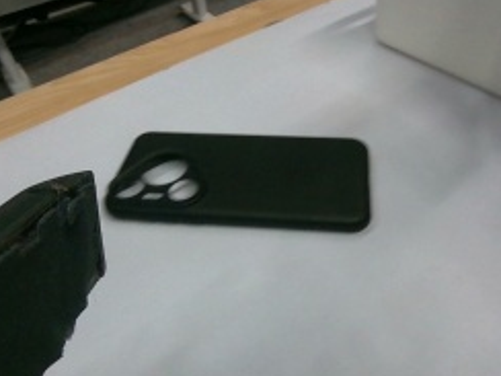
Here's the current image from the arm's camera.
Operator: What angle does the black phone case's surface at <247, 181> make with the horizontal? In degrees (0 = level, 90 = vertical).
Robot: 1°
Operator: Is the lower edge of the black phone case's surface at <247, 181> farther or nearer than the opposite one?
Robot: Nearer
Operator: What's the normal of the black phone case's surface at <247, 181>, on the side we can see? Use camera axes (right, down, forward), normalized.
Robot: [-0.09, -0.69, -0.72]
